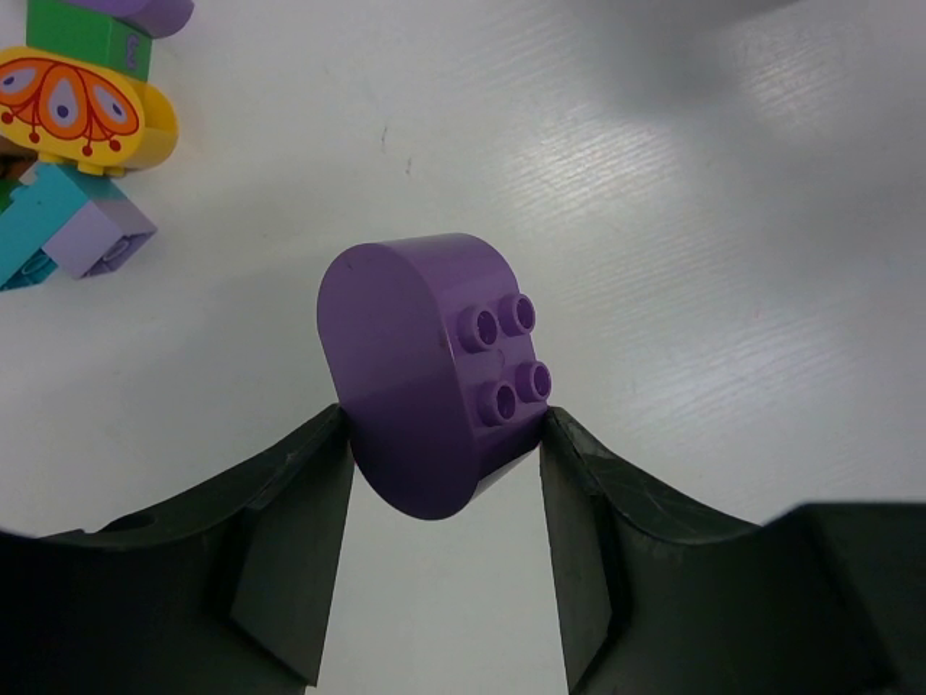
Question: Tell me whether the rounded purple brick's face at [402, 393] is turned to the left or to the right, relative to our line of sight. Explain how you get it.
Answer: Normal (right, down, forward): x=-0.54, y=0.27, z=-0.80
Result: To the left

